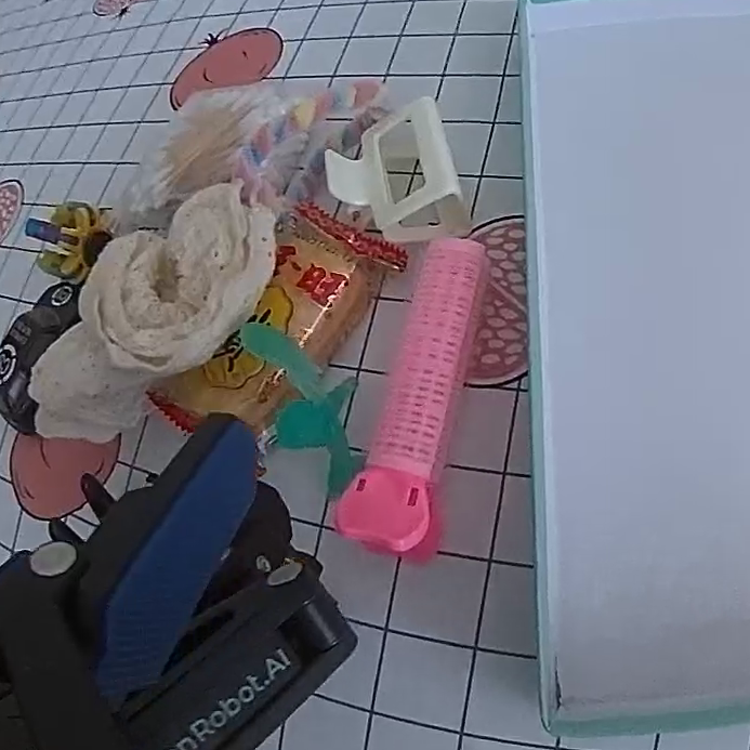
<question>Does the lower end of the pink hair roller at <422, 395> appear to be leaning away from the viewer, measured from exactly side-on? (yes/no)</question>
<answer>no</answer>
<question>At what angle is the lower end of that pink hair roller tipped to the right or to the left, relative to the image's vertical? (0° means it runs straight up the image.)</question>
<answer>left by 15 deg</answer>
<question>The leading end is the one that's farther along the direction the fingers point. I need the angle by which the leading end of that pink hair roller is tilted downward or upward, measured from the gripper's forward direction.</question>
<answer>up by 42 deg</answer>
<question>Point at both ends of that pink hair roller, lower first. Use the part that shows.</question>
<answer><382, 552> and <465, 238></answer>
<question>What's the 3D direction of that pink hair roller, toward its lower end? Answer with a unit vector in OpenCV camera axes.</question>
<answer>x=-0.28, y=0.91, z=-0.29</answer>
